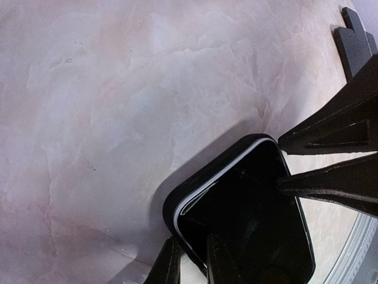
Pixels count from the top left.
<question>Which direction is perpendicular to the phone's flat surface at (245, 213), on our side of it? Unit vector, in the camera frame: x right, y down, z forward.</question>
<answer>x=0.41, y=0.00, z=-0.91</answer>
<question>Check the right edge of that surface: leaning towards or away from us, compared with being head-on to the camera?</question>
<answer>away</answer>
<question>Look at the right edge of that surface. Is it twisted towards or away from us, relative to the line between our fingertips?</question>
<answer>away</answer>
